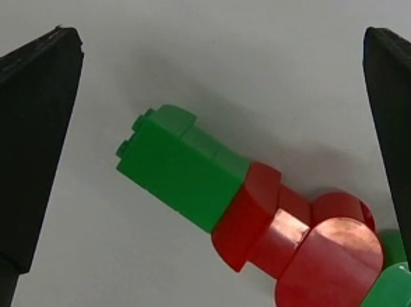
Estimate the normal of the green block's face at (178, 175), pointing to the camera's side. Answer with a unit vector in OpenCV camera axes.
(-0.23, 0.19, -0.96)

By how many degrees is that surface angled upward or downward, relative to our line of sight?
13 degrees down

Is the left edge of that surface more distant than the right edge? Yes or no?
yes

